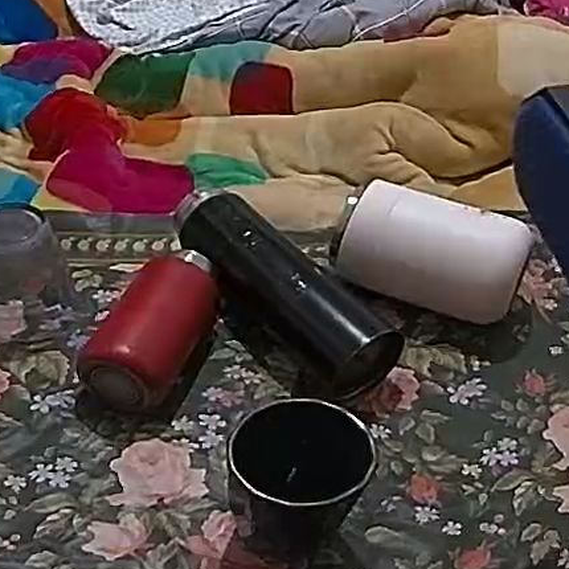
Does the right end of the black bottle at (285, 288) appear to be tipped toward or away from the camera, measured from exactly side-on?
Toward.
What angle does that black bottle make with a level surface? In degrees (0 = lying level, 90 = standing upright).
1°.
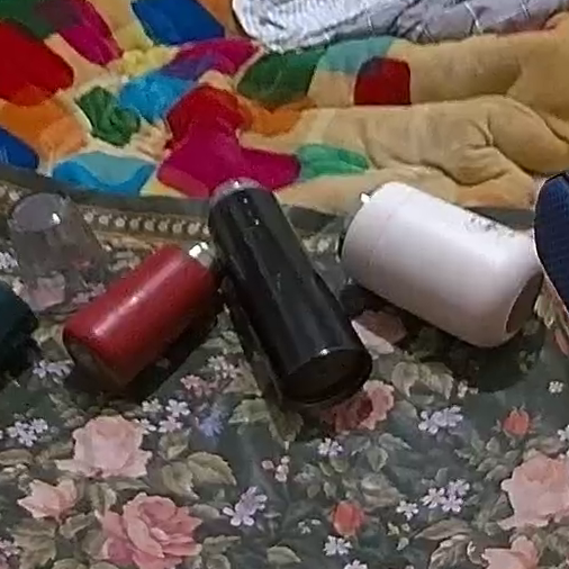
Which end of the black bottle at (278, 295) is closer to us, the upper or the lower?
Lower.
